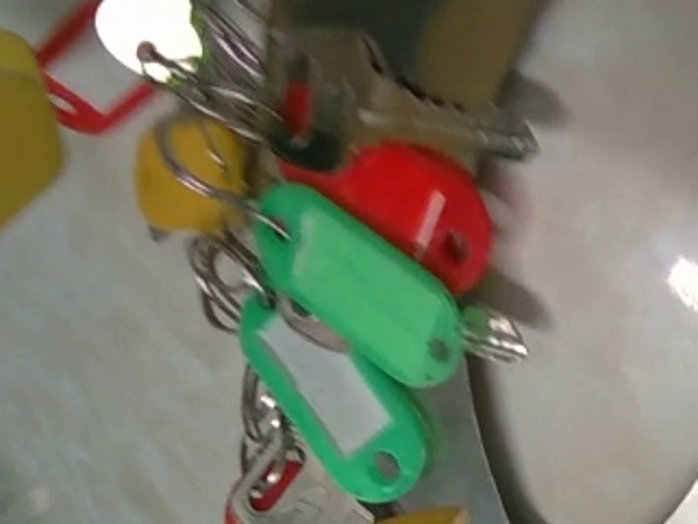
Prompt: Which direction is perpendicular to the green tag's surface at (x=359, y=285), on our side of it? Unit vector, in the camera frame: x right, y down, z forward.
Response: (-0.68, 0.25, -0.69)

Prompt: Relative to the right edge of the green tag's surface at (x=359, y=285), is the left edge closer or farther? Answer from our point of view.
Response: farther

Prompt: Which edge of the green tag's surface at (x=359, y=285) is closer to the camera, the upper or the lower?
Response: the upper edge

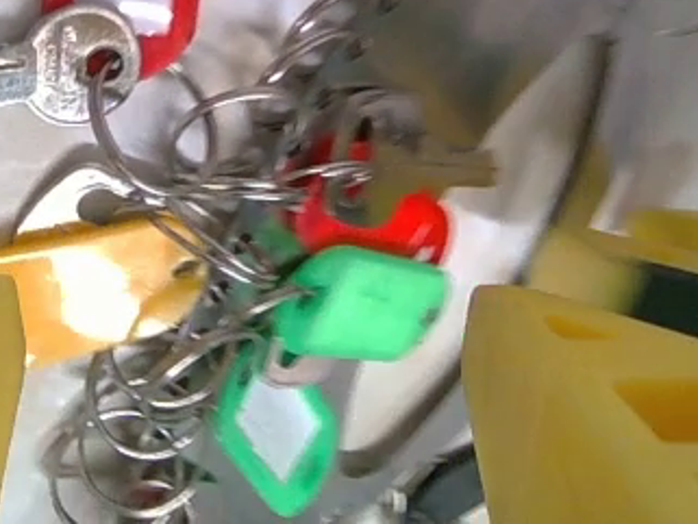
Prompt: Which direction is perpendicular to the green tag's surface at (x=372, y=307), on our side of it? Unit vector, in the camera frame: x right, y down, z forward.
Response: (0.62, 0.56, -0.56)

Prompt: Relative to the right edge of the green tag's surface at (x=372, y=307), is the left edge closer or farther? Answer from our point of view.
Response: closer

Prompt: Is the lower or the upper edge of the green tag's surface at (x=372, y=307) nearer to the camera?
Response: the upper edge

